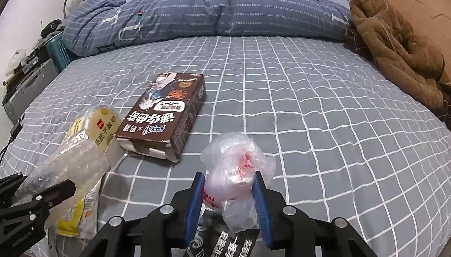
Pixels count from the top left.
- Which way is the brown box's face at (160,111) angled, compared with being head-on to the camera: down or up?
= up
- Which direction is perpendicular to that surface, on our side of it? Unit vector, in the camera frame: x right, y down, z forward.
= [-0.06, -0.67, -0.74]
